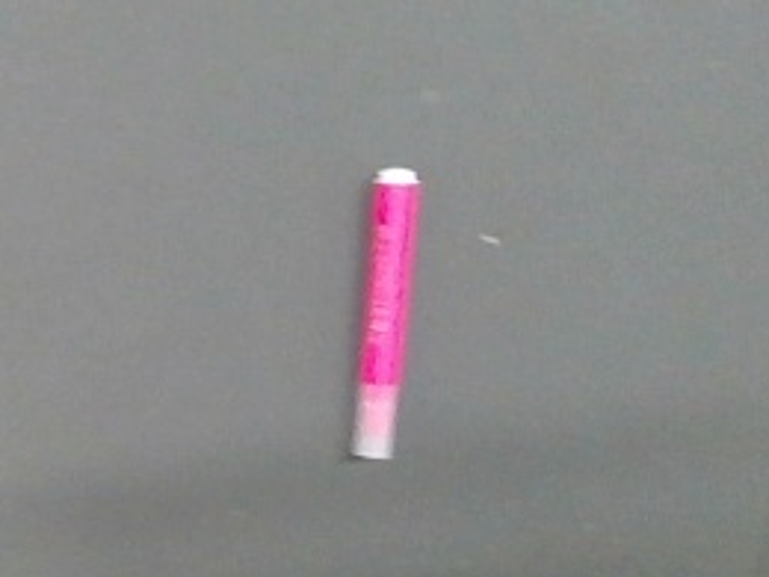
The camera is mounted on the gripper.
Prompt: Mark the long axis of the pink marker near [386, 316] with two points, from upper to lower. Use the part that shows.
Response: [399, 169] and [373, 458]

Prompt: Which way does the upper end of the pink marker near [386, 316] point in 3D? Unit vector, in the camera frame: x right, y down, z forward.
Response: [0.05, -0.99, -0.09]

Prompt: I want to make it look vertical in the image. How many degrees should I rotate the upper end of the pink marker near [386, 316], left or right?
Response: Turn it 5 degrees left.

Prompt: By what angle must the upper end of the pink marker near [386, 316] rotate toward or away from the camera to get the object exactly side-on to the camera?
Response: Turn it 6 degrees away from the camera.

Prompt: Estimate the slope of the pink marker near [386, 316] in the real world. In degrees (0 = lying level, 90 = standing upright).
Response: 1 degree.

